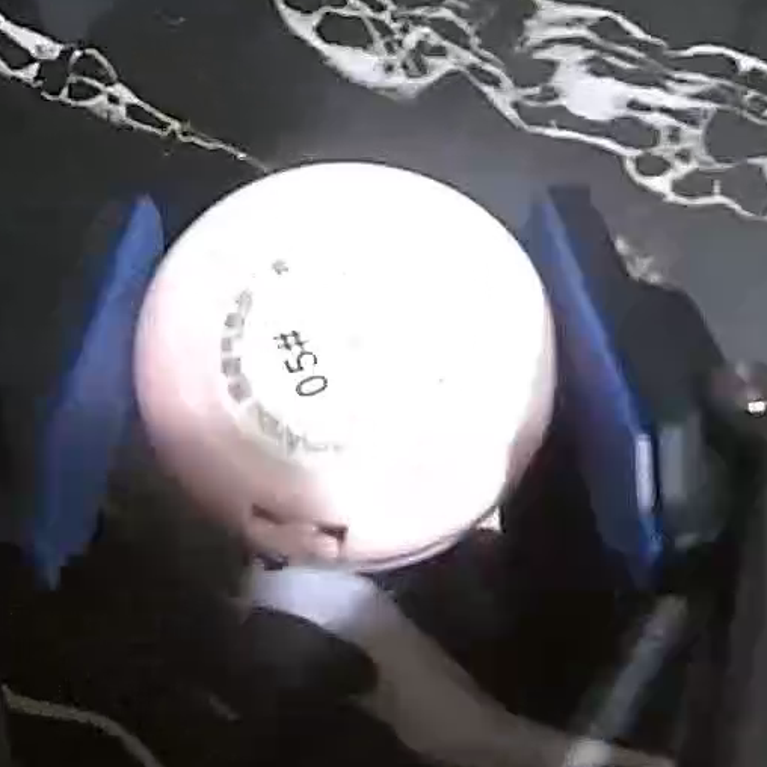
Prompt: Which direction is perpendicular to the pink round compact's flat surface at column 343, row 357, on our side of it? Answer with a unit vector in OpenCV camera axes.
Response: [-0.03, -0.23, -0.97]

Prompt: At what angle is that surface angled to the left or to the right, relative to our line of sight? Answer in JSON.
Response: {"direction": "left", "degrees": 4}

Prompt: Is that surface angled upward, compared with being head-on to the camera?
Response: yes

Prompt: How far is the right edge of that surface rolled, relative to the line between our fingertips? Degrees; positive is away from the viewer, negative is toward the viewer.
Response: -4

